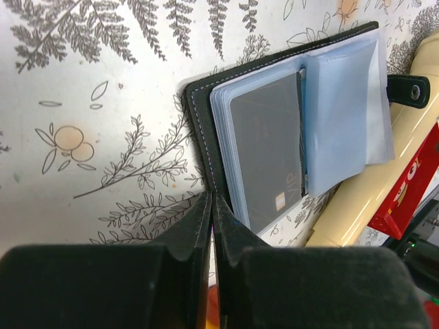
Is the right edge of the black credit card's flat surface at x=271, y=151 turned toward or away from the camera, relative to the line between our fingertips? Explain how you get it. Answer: Normal (right, down, forward): x=0.59, y=0.26, z=-0.77
Line between the fingertips: x=1.00, y=0.01, z=0.02
Result: away from the camera
